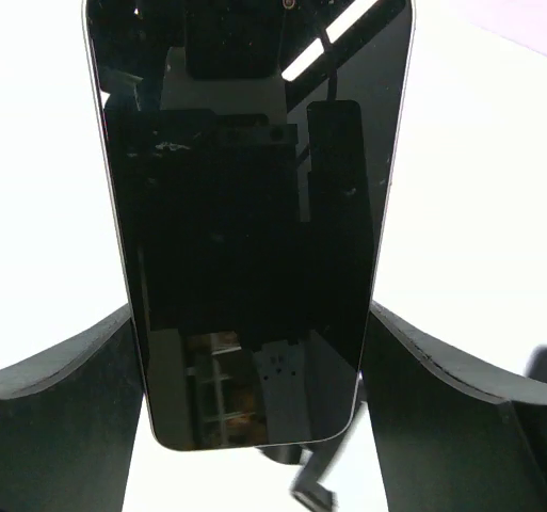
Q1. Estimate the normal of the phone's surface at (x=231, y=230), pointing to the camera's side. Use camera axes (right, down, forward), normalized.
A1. (0.19, 0.42, -0.89)

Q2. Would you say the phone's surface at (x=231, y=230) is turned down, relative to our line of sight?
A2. Yes

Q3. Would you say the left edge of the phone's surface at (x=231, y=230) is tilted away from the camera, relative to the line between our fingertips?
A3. No

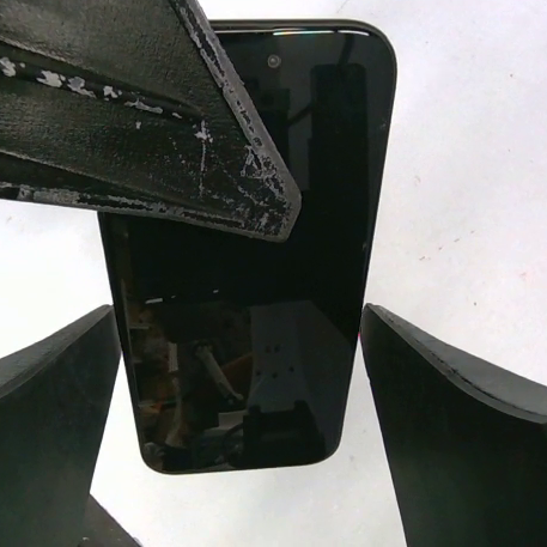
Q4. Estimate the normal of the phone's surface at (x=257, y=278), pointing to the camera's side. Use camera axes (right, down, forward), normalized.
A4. (0.10, 0.49, -0.87)

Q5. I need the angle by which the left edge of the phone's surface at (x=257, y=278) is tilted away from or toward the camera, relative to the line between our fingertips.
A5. Toward the camera by 3°

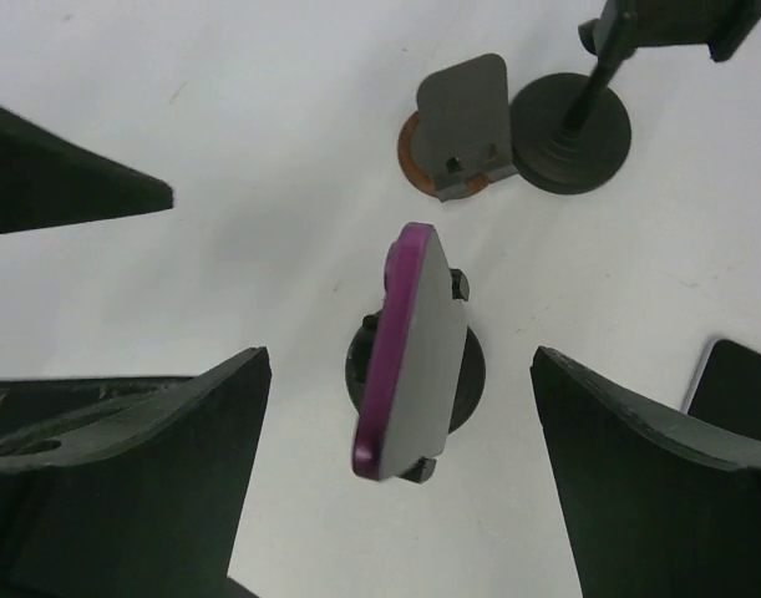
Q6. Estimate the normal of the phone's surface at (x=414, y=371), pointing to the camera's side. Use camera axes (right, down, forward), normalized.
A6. (0.94, 0.15, -0.30)

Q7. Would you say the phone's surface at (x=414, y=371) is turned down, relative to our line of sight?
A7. Yes

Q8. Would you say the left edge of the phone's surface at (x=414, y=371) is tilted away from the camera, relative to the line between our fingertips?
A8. No

